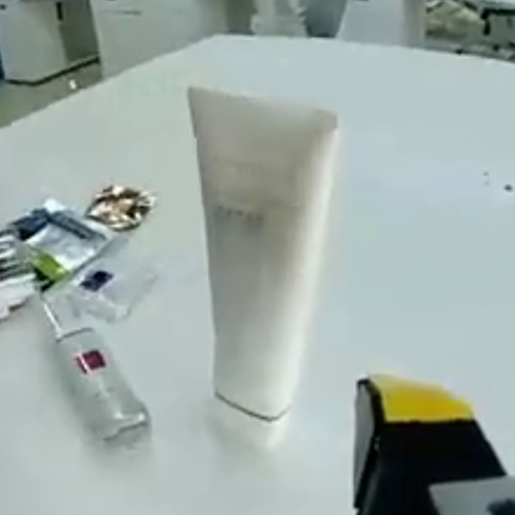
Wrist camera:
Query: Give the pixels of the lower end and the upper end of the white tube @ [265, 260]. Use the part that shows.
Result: [252, 439] and [261, 81]
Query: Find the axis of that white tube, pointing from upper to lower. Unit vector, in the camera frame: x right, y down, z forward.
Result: x=0.00, y=0.86, z=0.51
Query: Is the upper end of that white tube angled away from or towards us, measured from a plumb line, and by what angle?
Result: away by 6°
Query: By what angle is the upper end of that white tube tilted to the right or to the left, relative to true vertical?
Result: left by 1°
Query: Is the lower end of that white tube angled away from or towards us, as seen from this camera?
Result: away
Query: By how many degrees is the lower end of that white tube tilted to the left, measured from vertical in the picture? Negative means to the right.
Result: 1
